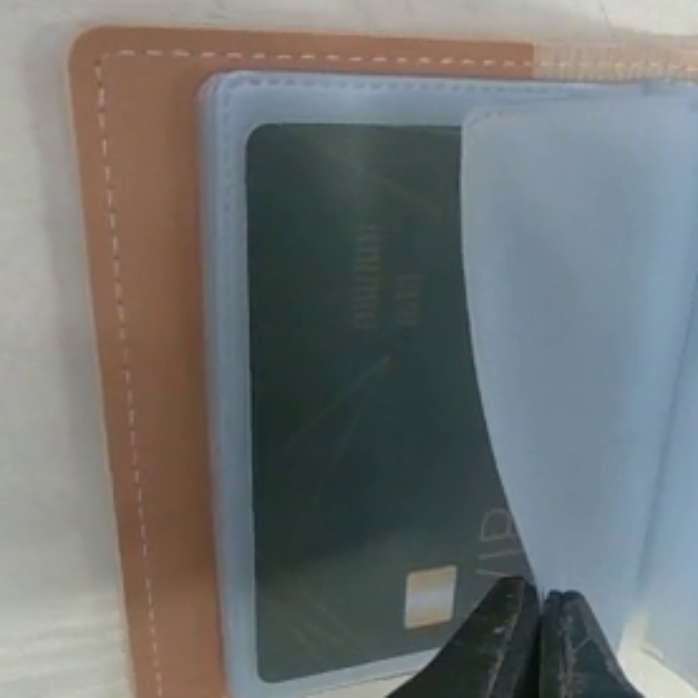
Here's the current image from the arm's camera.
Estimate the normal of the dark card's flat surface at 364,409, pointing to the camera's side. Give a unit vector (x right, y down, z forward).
(0.25, 0.37, -0.89)
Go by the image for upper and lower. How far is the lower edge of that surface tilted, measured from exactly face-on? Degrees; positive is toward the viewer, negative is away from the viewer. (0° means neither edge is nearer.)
-25
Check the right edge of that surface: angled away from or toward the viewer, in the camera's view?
away from the viewer
